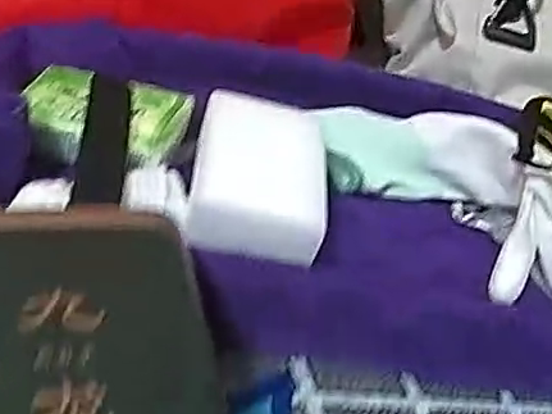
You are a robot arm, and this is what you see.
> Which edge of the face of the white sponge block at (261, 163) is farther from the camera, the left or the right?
the right edge
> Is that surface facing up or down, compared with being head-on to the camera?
up
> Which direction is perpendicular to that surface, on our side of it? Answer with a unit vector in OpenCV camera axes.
(0.30, -0.72, -0.63)
